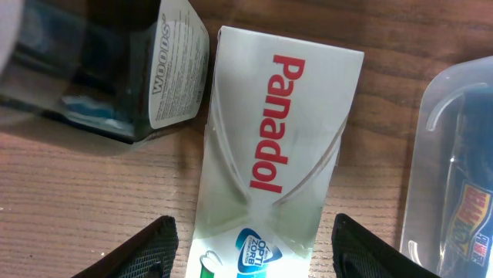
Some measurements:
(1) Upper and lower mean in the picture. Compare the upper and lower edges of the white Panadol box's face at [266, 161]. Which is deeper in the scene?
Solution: lower
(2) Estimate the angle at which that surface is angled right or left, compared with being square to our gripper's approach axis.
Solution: left by 3 degrees
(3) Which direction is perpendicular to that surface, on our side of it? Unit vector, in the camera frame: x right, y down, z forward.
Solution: (-0.06, 0.12, -0.99)
